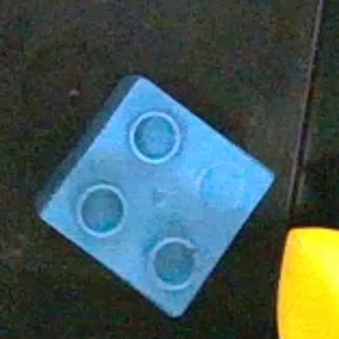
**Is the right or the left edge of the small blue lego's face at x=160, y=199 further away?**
the right edge

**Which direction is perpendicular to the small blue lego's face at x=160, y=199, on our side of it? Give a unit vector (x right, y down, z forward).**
x=0.19, y=0.17, z=-0.97

